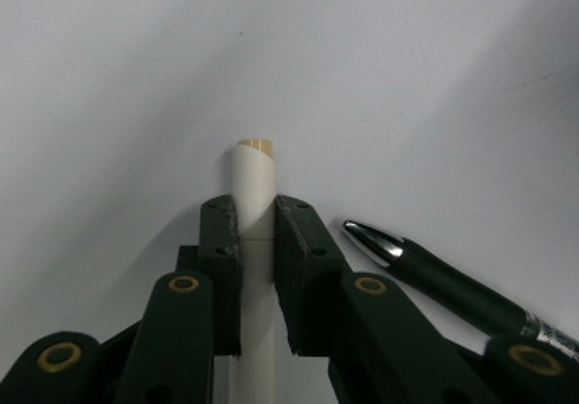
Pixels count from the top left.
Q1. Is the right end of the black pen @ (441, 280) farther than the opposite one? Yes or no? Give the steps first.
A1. Ends: right (577, 360); left (344, 223)
Axis, left to right (right, down, forward): [0.85, 0.51, 0.09]
Result: Yes

